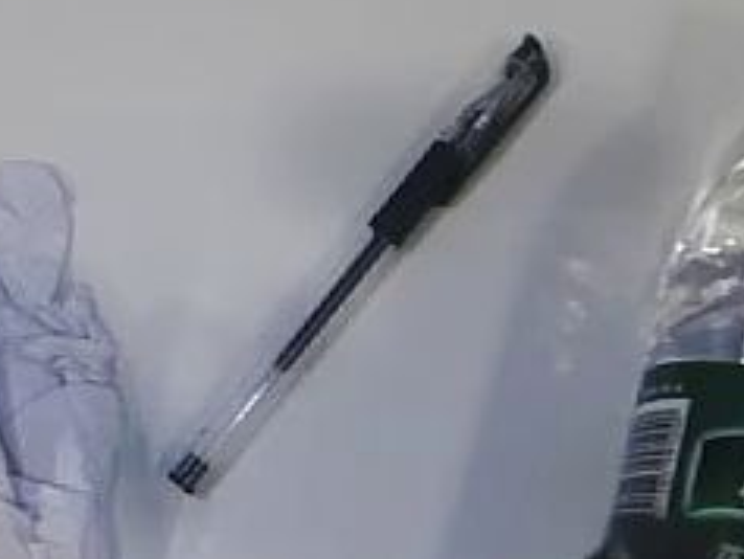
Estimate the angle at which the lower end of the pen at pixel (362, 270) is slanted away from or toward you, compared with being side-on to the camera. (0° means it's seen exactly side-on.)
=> toward by 5 degrees
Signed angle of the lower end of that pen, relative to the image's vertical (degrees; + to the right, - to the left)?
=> -40
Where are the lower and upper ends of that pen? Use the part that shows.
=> (179, 489) and (547, 49)
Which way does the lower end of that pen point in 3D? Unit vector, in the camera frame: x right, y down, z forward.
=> [-0.64, 0.77, -0.08]
